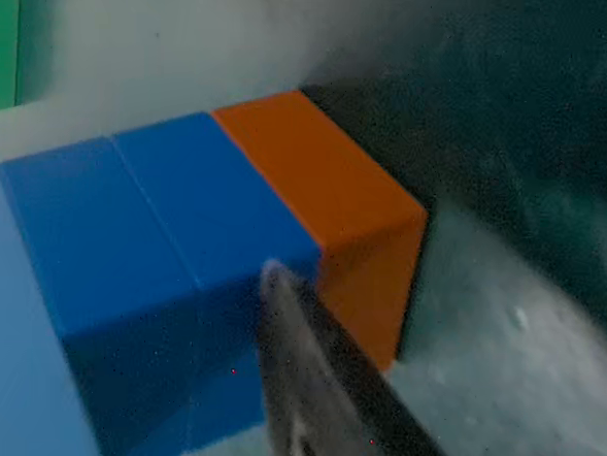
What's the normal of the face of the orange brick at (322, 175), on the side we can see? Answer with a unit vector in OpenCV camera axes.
[0.15, -0.71, -0.69]
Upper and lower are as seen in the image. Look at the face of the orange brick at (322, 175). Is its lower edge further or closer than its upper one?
Closer.
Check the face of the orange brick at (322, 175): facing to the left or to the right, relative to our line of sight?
Right.
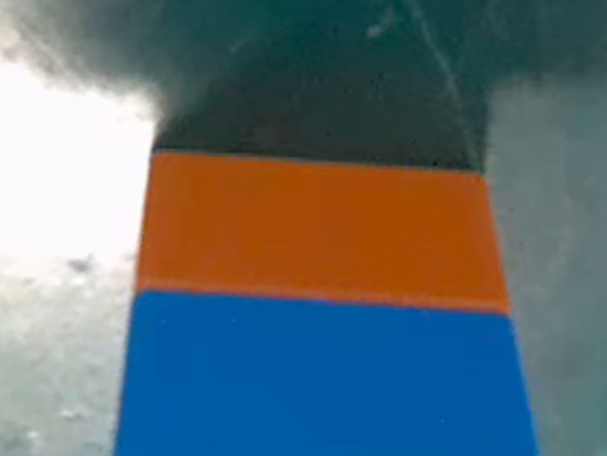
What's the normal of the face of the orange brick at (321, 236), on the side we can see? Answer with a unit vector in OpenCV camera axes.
[0.10, -0.79, -0.60]
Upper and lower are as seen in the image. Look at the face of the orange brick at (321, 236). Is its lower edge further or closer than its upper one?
Closer.
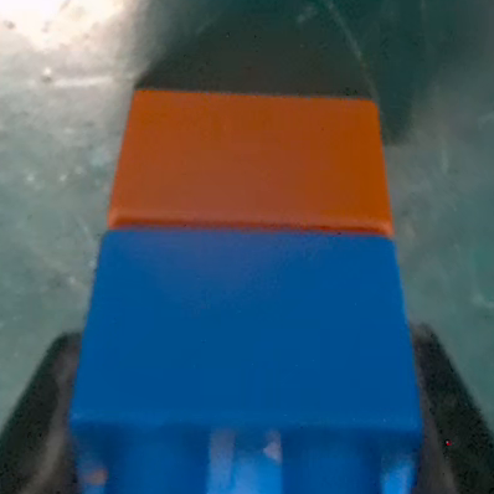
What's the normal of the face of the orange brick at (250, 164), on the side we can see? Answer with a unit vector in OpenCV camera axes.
[0.06, -0.65, -0.75]
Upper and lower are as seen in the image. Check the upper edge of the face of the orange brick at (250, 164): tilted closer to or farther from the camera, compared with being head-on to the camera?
Farther.
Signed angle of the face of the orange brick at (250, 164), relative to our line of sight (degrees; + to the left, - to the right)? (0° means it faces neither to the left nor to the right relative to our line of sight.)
-5
